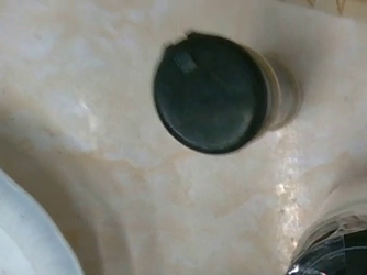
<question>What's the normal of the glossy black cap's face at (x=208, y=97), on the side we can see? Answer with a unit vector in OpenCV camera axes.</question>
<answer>[-0.31, 0.09, -0.95]</answer>
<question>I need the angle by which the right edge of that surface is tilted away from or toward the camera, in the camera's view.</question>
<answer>16° toward</answer>
